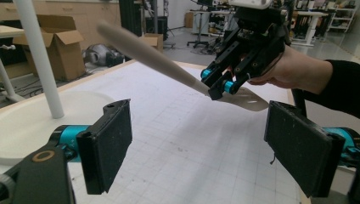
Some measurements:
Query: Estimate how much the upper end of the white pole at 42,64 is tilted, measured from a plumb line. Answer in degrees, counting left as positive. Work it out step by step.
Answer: Ends: upper 23,0; lower 58,118
Axis, lower to upper (right, down, forward): [0.06, -0.88, -0.47]
Up: [0.06, -0.87, -0.48]
Result: 0
